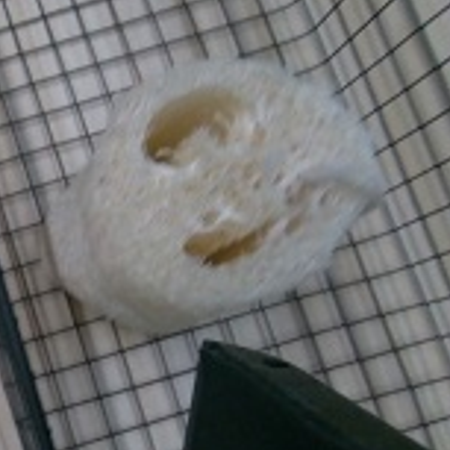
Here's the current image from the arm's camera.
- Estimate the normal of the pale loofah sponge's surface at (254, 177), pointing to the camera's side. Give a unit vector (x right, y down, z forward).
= [0.16, -0.23, -0.96]
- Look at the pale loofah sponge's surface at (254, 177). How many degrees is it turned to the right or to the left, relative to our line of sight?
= 11° right
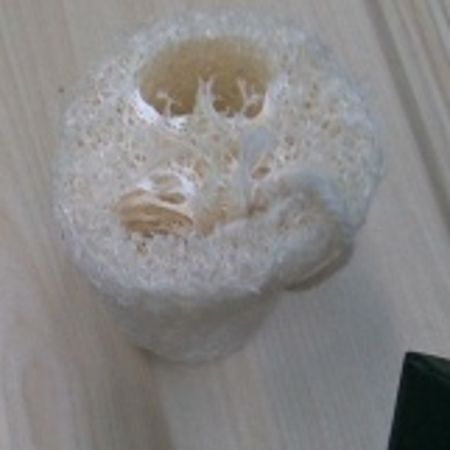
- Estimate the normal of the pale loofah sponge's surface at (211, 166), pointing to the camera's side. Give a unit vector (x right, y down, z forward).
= [-0.06, -0.42, -0.90]
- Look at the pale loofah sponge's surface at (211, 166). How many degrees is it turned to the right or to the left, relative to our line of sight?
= 6° left
